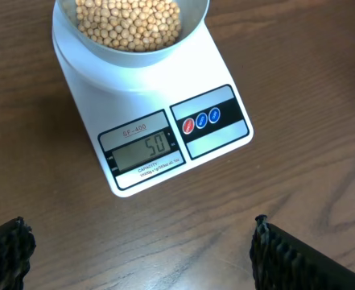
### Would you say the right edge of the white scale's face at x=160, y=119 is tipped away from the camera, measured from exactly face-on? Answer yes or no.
Yes.

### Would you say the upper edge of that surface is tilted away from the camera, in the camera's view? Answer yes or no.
Yes.

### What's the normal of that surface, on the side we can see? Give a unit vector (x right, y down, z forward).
x=0.28, y=-0.10, z=-0.96

